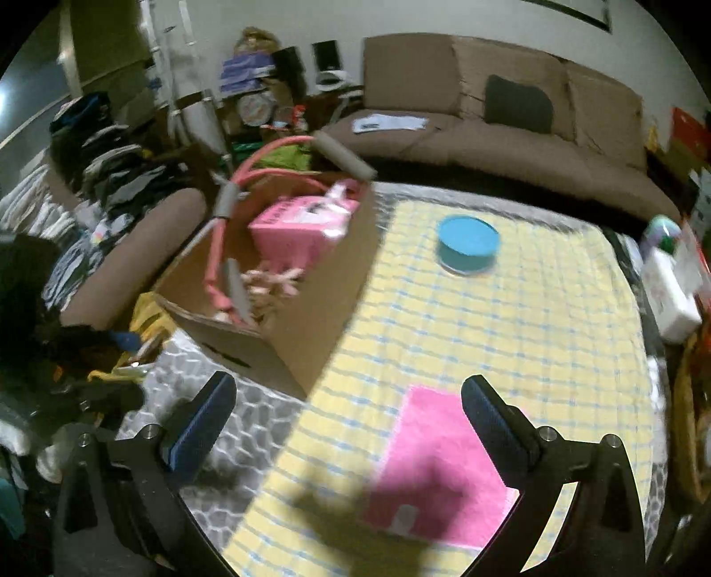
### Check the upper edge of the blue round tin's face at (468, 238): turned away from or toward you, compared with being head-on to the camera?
away

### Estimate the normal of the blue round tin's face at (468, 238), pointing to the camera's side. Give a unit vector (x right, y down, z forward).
(-0.09, -0.68, -0.73)

